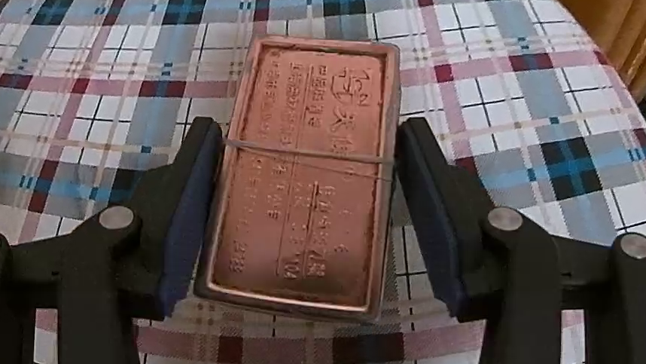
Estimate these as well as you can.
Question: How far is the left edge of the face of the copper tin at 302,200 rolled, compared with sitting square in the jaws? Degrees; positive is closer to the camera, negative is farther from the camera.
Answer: -4

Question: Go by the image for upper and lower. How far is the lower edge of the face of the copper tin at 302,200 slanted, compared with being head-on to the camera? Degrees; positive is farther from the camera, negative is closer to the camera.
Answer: -12

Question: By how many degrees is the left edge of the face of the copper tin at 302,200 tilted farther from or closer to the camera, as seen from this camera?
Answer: Farther by 4°.

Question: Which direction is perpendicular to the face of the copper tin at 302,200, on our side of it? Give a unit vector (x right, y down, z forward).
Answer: (-0.03, -0.25, -0.97)

